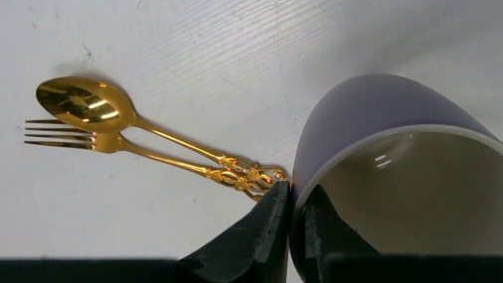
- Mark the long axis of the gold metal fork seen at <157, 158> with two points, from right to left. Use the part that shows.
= <266, 187> and <26, 121>
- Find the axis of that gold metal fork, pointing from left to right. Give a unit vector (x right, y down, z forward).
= x=0.96, y=0.27, z=-0.07
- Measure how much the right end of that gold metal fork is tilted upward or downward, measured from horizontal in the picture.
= down by 15°
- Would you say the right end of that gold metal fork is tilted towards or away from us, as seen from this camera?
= towards
